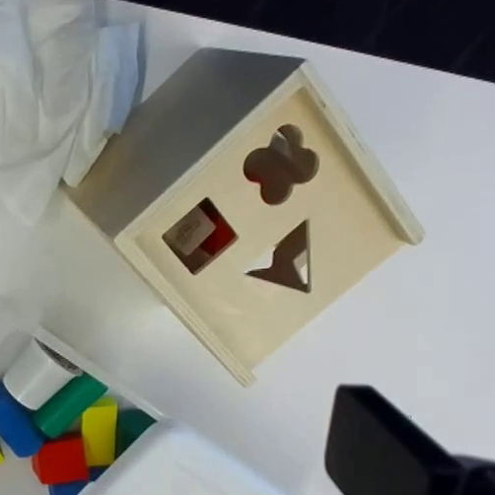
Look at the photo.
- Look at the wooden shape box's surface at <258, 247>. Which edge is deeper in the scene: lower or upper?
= lower
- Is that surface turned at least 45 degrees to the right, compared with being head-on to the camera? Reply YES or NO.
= NO
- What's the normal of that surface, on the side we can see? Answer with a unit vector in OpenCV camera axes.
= (0.50, 0.23, -0.83)
